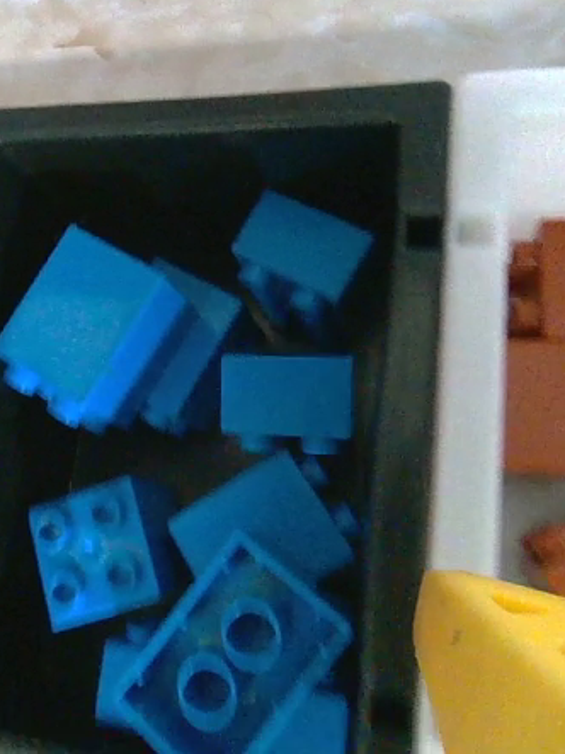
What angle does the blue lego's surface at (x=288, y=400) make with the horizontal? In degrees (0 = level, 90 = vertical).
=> 3°
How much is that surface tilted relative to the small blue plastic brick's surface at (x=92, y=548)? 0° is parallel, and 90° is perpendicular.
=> 3°
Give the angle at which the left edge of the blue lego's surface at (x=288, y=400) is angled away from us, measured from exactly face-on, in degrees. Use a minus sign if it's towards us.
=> 6
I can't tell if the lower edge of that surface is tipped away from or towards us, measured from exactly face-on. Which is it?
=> towards us
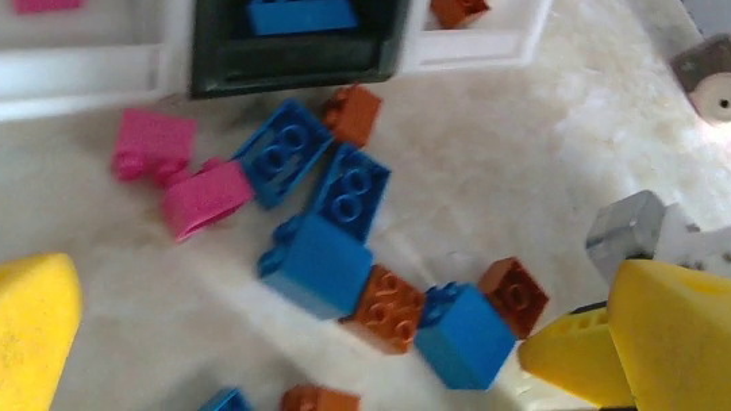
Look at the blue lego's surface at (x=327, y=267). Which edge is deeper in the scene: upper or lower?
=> the upper edge
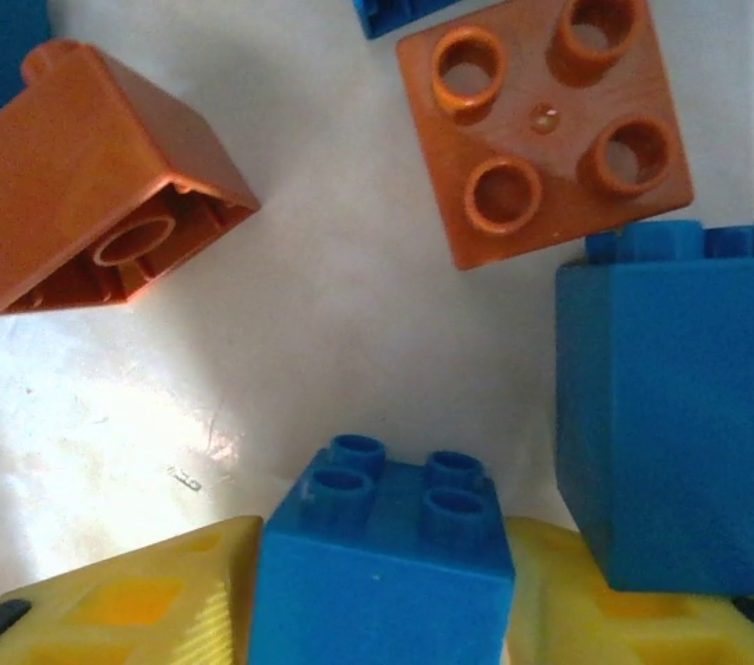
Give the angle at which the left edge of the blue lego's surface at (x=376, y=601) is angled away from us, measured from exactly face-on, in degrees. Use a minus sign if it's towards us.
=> 7
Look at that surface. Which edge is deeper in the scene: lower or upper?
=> the lower edge
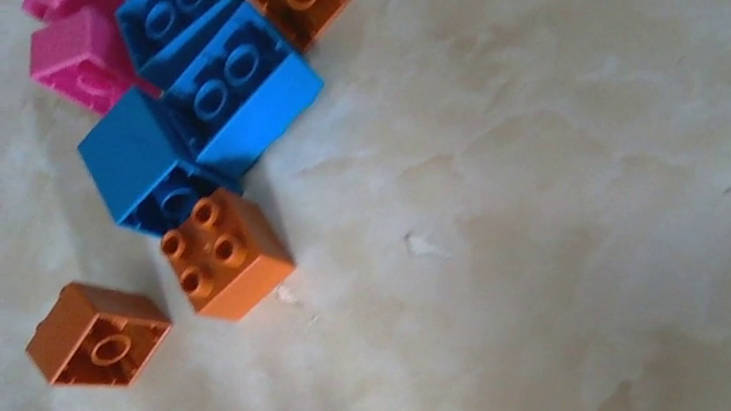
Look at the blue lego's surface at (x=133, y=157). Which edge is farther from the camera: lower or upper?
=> the upper edge
